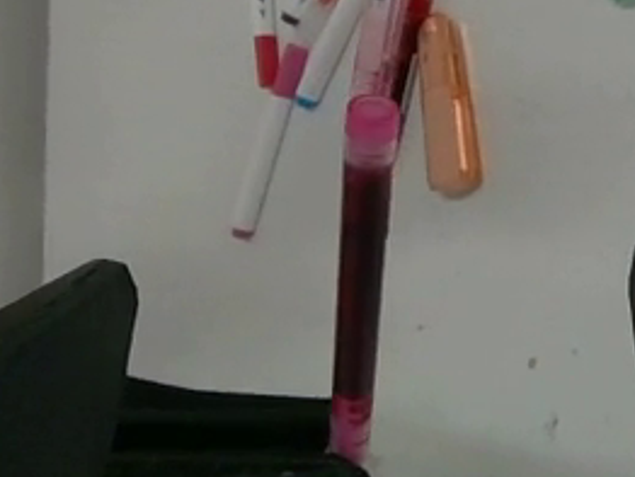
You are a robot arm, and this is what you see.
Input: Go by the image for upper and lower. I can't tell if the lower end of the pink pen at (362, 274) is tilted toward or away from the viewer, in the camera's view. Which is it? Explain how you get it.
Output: Ends: lower (348, 460); upper (375, 95)
Axis, upper to lower (right, down, forward): [-0.02, 0.75, 0.66]
Result: Away from the viewer
